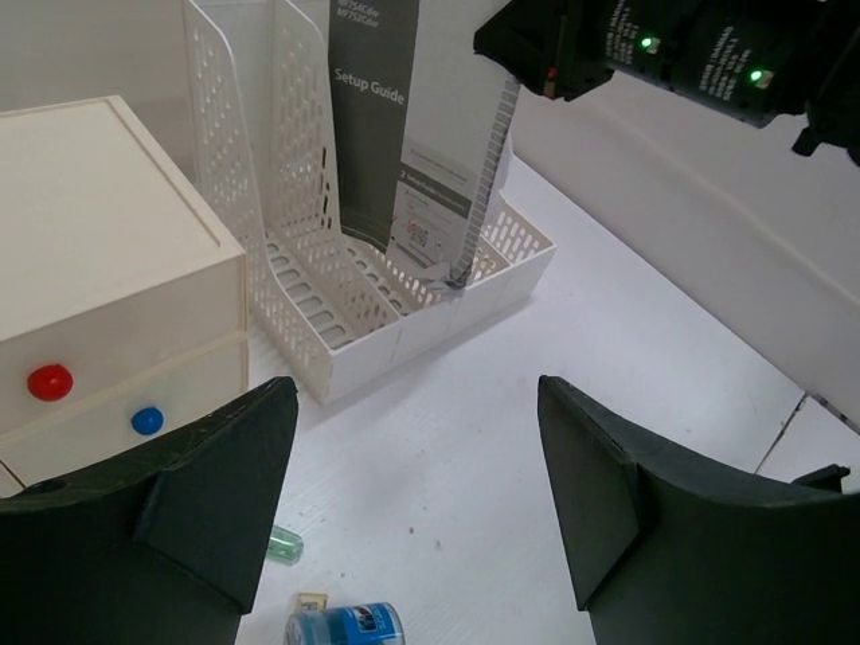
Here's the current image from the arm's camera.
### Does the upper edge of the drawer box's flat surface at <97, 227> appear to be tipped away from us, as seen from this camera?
yep

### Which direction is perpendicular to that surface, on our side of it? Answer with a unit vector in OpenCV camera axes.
(0.25, -0.60, -0.76)

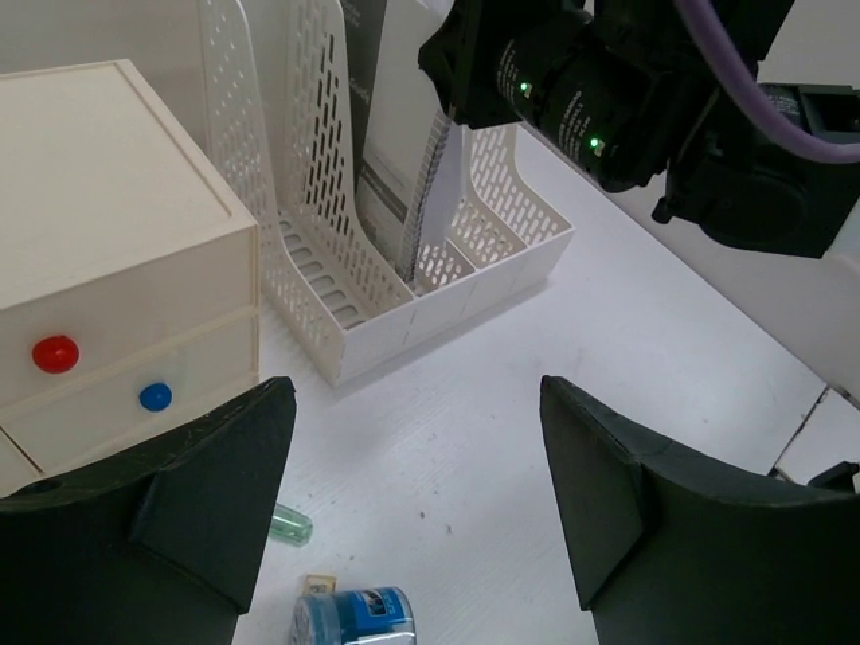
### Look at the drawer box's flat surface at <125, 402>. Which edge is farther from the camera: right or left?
right

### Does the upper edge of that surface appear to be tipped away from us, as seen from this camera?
nope

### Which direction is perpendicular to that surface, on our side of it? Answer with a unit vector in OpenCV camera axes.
(0.63, 0.70, -0.34)

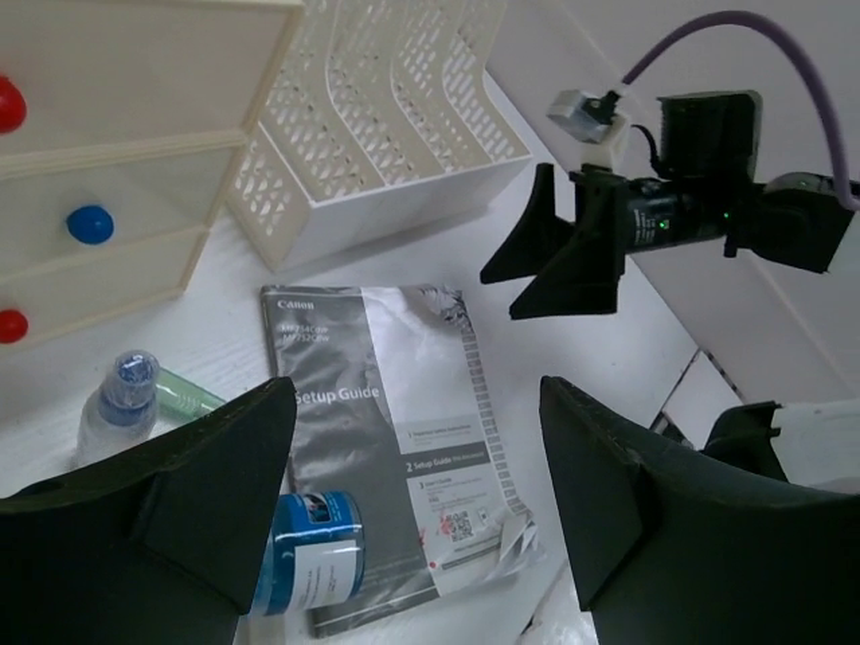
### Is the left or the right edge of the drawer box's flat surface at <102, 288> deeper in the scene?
right

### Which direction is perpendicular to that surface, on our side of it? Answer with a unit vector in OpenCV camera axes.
(0.57, 0.82, -0.09)

